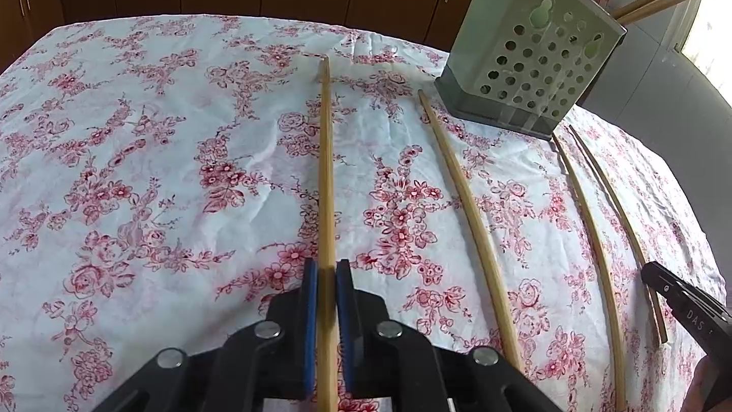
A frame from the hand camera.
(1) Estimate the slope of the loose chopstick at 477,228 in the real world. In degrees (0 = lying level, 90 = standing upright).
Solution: 0°
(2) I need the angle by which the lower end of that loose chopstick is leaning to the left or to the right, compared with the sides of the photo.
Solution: right by 19°
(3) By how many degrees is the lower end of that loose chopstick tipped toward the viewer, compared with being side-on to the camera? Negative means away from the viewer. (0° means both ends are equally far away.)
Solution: 32
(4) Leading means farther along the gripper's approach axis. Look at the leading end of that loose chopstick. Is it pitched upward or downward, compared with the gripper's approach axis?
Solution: up
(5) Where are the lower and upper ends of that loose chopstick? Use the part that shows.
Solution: 515,372 and 419,90
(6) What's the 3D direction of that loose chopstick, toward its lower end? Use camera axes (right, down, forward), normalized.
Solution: x=0.13, y=0.81, z=-0.57
